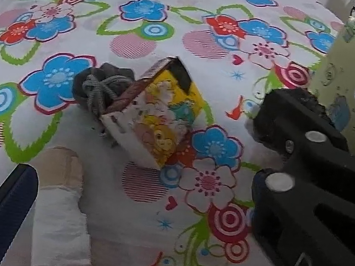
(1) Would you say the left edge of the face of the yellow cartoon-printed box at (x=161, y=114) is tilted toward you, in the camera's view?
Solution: yep
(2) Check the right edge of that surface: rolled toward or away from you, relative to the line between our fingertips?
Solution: away from me
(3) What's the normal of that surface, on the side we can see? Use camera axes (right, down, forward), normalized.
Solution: x=0.68, y=-0.12, z=-0.72
